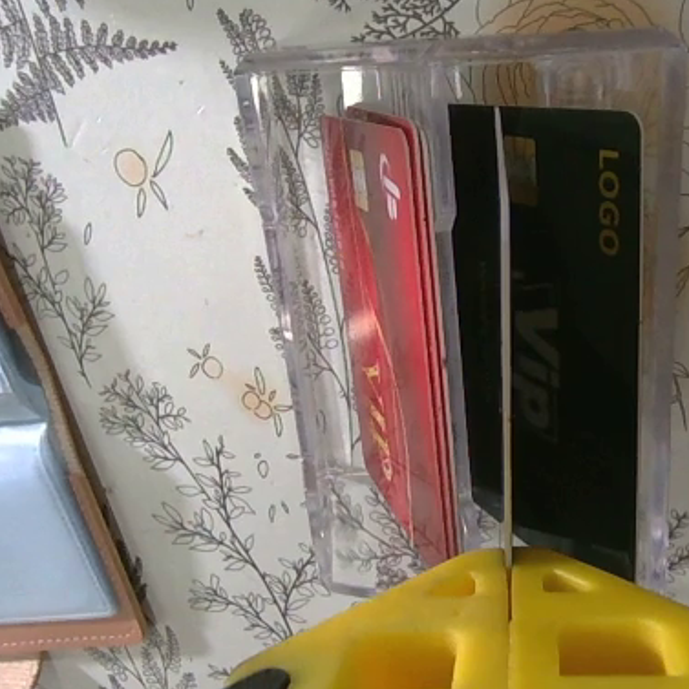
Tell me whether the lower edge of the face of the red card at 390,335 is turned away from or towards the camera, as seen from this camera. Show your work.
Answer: Normal (right, down, forward): [-0.95, 0.21, -0.21]
Result: Away.
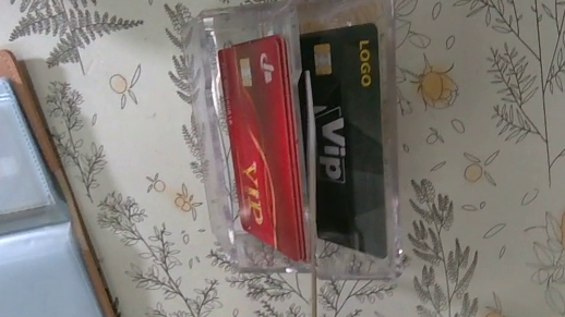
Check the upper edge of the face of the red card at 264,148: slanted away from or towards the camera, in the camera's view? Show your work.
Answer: Normal (right, down, forward): [-0.85, 0.19, -0.49]
Result: Towards.
